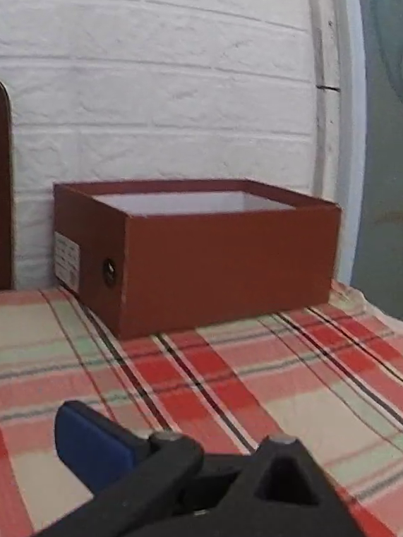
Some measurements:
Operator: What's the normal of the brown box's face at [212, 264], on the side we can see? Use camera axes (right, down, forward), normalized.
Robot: [0.57, 0.33, -0.76]
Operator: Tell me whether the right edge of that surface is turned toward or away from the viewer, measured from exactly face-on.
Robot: Away from the viewer
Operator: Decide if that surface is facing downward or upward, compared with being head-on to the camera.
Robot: Downward
